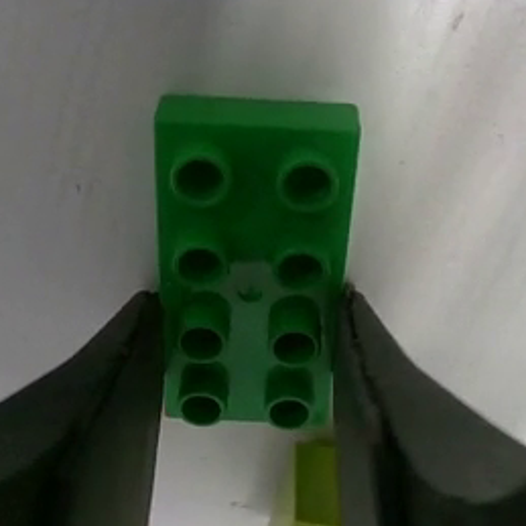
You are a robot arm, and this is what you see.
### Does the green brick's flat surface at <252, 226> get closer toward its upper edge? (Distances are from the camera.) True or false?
True.

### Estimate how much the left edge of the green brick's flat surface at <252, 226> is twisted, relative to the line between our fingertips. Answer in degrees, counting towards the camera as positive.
-1

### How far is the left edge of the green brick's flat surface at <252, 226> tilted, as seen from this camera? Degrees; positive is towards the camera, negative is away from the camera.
-4

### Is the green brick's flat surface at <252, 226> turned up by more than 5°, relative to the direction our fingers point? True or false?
True.

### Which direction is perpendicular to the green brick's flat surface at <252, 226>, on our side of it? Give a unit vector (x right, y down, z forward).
[-0.05, 0.58, -0.81]

